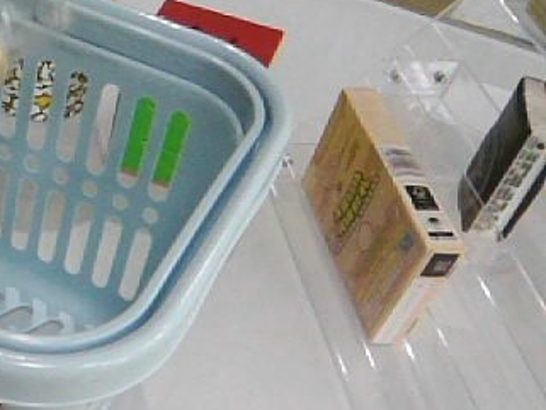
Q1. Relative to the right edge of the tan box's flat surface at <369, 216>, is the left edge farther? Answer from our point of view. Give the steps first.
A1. Normal (right, down, forward): (-0.92, -0.04, -0.40)
Result: Yes.

